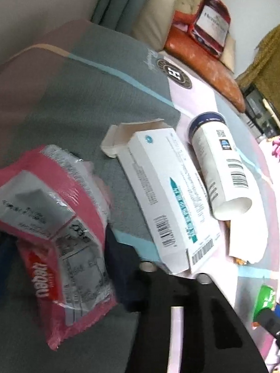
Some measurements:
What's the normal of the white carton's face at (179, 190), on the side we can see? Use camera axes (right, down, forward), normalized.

x=0.57, y=-0.35, z=-0.75

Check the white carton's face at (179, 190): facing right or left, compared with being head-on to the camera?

Right.

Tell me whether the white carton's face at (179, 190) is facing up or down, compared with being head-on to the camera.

Up.

